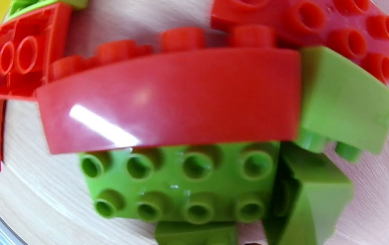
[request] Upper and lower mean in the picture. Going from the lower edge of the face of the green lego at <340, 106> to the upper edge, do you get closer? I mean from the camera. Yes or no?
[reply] Yes
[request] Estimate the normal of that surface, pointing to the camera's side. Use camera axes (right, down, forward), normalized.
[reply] (-0.07, 0.25, -0.97)
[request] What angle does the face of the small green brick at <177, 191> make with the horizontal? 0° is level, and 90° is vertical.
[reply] 1°
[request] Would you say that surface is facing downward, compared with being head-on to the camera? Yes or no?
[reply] Yes
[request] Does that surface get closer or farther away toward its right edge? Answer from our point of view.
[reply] Closer
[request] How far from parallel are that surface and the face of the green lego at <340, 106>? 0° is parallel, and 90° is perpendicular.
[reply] 3°
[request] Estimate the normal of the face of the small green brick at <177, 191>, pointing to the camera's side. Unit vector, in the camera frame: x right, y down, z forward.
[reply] (-0.07, 0.29, -0.95)
